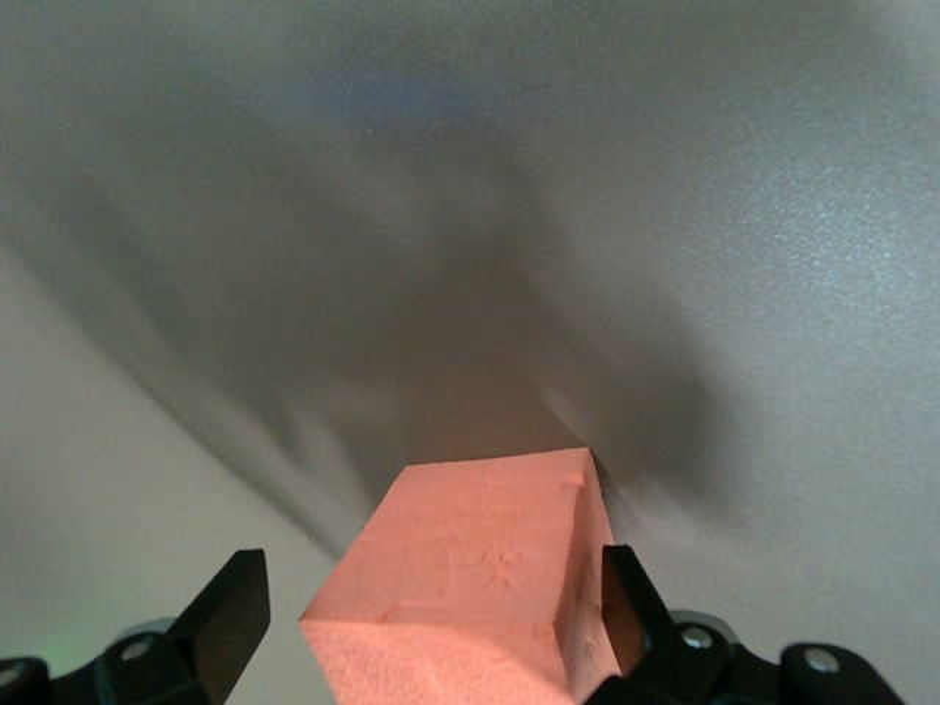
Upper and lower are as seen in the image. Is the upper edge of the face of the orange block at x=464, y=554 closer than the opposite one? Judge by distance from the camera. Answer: No
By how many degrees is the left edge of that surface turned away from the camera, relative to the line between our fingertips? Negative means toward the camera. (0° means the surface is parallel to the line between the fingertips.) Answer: 14
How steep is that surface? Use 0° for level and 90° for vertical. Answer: 87°
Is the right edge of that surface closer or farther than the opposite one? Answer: Closer
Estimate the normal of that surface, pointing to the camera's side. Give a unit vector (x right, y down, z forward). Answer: (-0.26, -0.90, -0.35)
